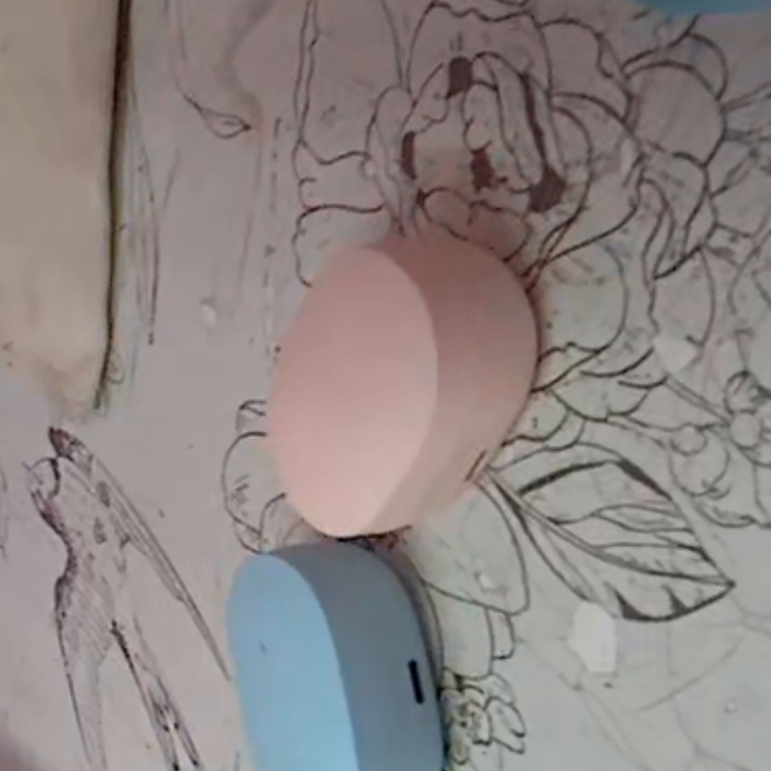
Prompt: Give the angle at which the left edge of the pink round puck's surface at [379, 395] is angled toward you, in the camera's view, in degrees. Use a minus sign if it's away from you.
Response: -52

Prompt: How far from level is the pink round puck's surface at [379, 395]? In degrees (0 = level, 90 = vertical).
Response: 1 deg

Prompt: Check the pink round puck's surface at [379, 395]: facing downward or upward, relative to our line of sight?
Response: down

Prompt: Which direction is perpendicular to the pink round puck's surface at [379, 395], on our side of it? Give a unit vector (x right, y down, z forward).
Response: [-0.78, 0.12, -0.61]

